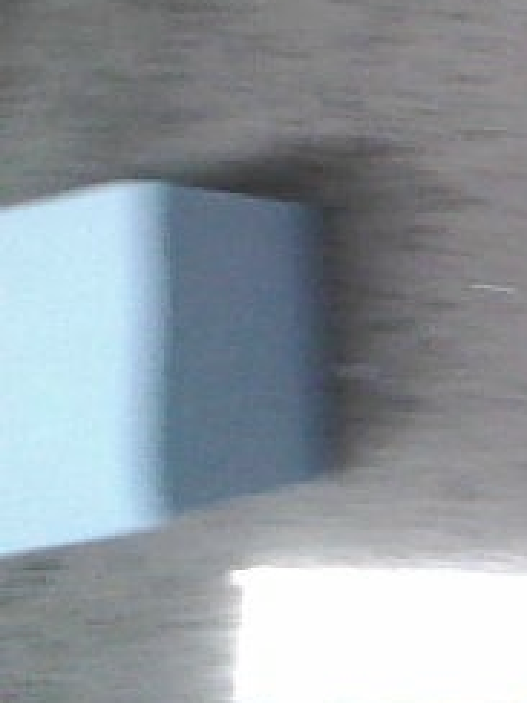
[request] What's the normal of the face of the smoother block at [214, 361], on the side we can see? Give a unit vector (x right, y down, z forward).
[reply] (0.89, -0.09, -0.44)
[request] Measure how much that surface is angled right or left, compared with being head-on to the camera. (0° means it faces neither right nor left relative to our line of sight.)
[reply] 62° right
